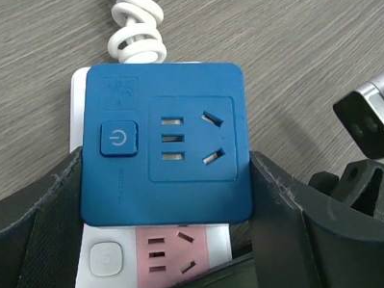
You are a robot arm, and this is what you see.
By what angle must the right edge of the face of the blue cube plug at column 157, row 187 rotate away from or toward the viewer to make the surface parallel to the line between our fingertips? turn it toward the viewer by 2 deg
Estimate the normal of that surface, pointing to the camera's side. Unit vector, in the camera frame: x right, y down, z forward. x=0.08, y=-0.20, z=-0.98
